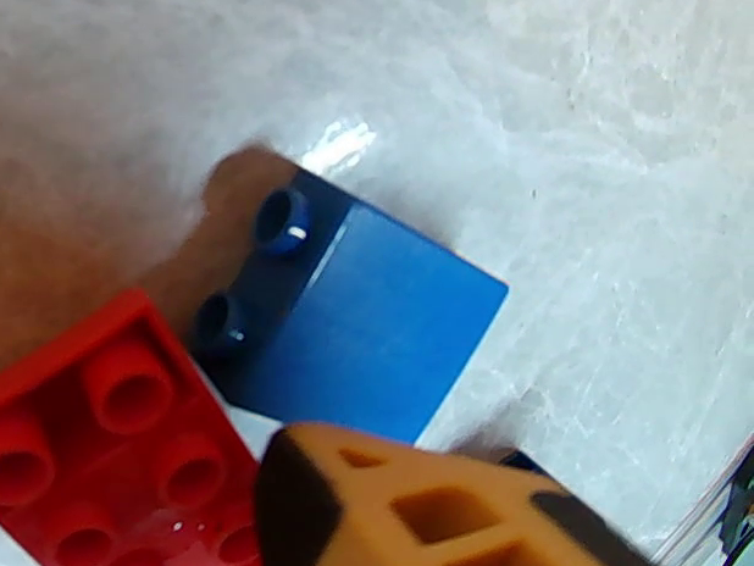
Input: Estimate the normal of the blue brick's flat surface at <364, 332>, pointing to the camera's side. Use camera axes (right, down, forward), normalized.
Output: x=0.54, y=0.37, z=-0.75
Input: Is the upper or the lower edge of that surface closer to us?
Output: Upper
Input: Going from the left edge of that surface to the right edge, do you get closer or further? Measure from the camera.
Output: Further
